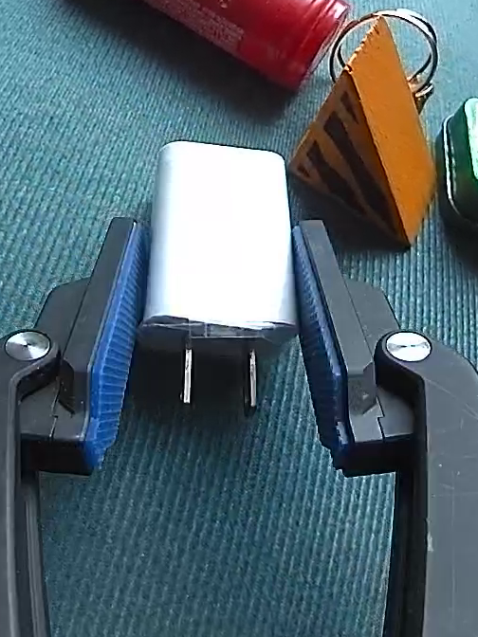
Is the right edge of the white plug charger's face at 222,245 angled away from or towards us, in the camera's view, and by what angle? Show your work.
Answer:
Normal (right, down, forward): [0.13, -0.42, -0.90]
Result: Away by 7 degrees
